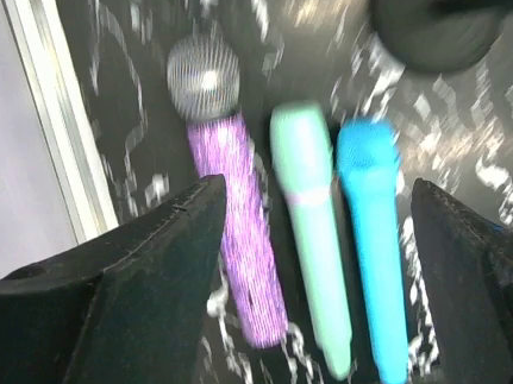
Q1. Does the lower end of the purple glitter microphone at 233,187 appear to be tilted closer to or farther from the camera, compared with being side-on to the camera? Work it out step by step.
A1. Ends: lower 274,345; upper 195,36
Axis, upper to lower (right, down, forward): [0.22, 0.90, 0.36]
Result: farther

